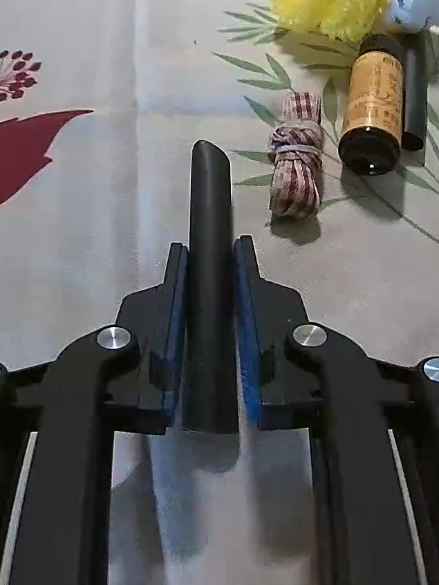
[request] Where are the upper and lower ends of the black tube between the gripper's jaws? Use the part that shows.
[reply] (211, 140) and (210, 434)
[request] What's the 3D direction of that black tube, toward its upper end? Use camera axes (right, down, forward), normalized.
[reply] x=-0.01, y=-0.90, z=0.44
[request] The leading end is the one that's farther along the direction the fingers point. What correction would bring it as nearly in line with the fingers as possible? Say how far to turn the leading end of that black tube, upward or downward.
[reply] Turn it down by 29°
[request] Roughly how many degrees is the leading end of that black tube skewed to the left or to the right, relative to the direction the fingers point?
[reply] Right by 1°
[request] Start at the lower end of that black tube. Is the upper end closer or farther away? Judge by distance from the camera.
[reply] Farther away
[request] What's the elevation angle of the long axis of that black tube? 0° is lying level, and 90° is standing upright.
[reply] 5°
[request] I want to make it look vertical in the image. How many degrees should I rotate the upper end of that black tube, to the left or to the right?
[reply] 0°
